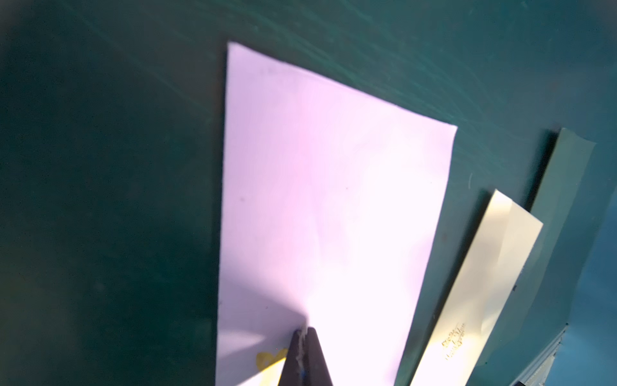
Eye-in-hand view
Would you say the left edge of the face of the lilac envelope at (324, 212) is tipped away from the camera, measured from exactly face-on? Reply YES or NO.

NO

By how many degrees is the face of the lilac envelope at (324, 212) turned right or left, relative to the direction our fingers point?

Right by 28 degrees

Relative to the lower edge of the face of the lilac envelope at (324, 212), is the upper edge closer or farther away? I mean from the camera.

Closer

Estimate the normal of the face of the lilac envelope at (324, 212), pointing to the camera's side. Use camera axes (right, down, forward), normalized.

(0.47, 0.20, -0.86)

